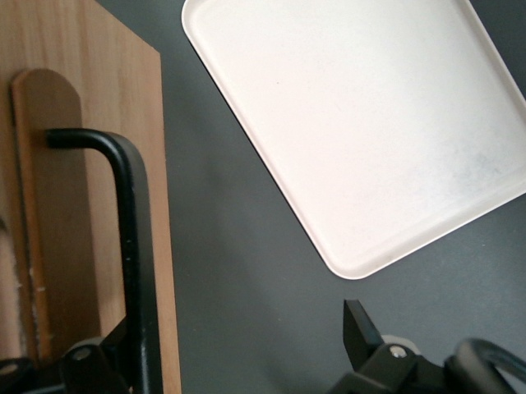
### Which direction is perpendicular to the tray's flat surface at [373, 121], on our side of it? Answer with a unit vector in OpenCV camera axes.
x=-0.12, y=0.13, z=-0.98

